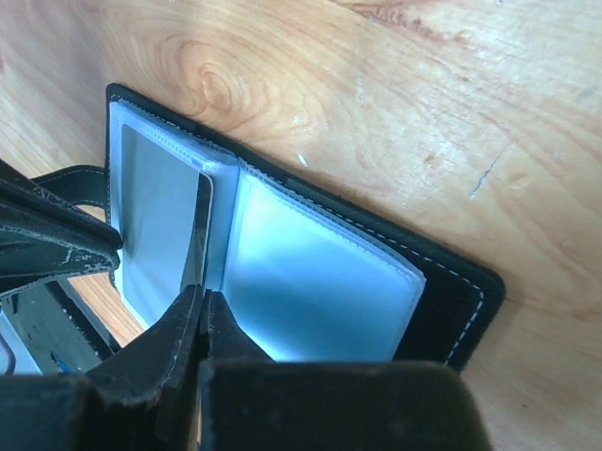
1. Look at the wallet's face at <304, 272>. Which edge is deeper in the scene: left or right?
left
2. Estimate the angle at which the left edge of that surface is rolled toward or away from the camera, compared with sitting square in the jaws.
away by 46 degrees
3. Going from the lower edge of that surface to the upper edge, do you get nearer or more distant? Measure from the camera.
nearer
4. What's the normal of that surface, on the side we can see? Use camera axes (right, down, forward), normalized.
x=-0.61, y=0.20, z=-0.77
